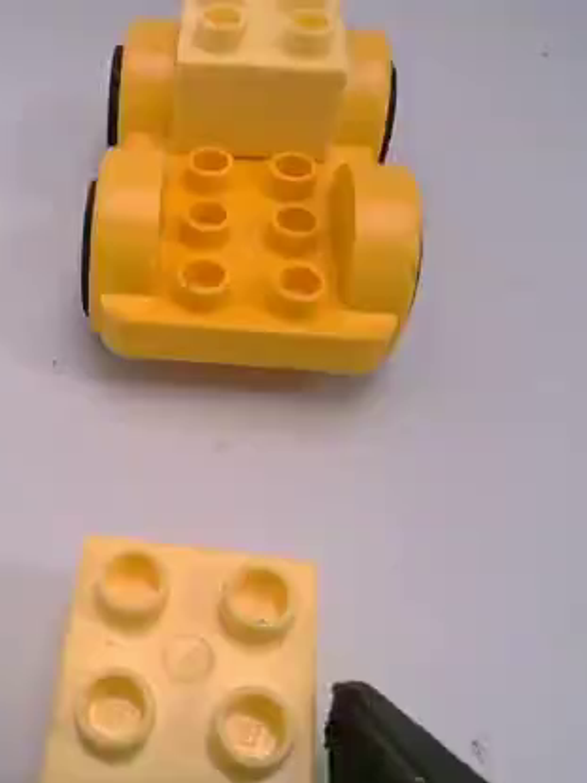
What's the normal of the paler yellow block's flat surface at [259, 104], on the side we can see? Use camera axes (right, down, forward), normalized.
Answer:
[0.07, 0.63, -0.77]
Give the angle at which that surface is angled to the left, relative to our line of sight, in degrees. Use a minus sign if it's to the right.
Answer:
-3
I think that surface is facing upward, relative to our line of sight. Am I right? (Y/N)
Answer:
N
